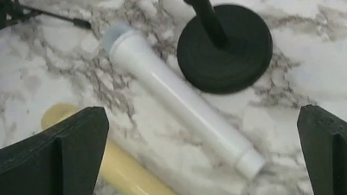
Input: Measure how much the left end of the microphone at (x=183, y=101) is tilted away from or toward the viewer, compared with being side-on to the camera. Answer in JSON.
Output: {"direction": "away", "degrees": 24}
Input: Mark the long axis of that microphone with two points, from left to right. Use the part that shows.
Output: (x=106, y=30) and (x=259, y=171)
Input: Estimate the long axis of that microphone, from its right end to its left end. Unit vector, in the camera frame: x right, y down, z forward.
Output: x=-0.67, y=-0.63, z=0.40
